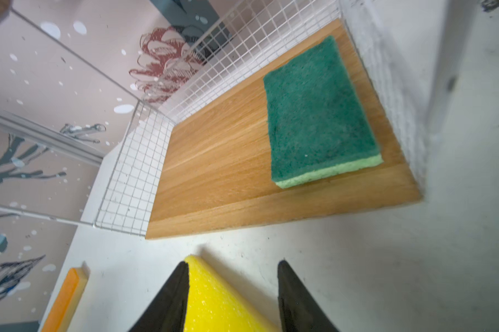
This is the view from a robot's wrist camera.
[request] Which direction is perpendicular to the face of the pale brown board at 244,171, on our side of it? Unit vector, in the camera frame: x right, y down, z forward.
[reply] (-0.56, -0.40, -0.73)
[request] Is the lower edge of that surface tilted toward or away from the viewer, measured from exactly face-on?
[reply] toward
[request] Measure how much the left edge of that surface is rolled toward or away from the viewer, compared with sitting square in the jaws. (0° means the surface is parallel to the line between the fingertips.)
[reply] away by 39°
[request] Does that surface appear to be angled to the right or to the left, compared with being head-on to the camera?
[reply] left
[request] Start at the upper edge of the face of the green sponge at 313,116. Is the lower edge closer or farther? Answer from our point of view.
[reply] closer
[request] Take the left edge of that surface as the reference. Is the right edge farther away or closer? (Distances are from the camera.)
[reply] closer
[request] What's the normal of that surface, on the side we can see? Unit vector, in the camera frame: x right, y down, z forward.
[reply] (-0.56, -0.41, -0.72)
